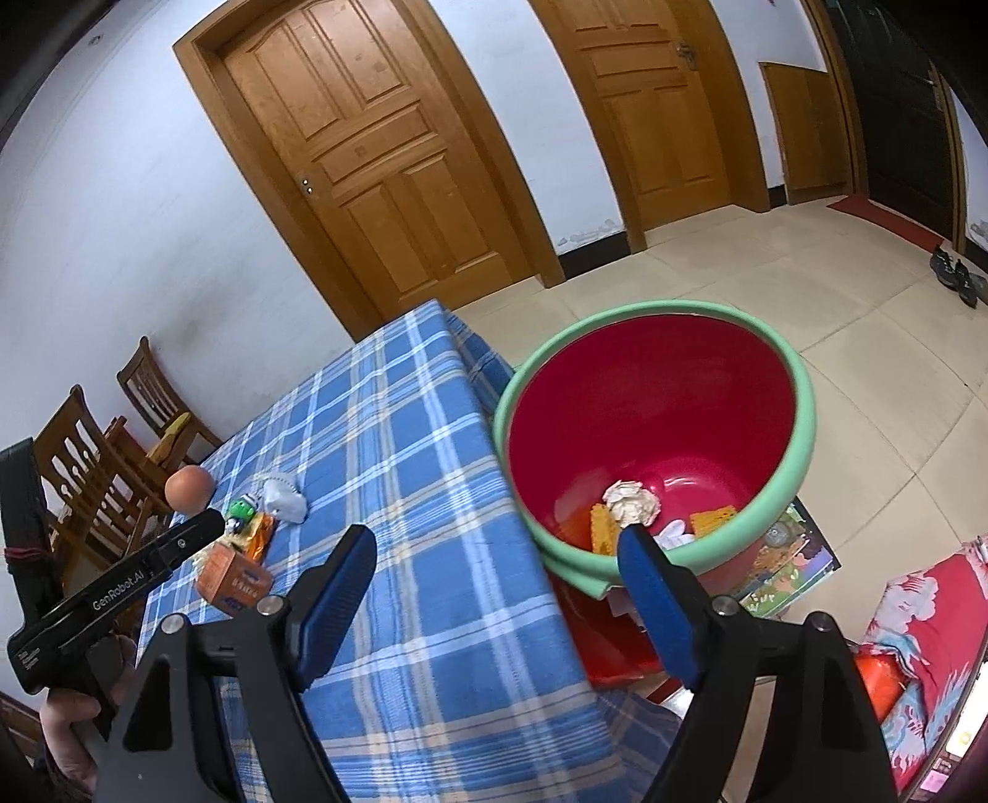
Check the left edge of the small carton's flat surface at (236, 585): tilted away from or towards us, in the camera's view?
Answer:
Towards.
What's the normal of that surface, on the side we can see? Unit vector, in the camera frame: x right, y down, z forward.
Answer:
(0.89, -0.08, -0.46)
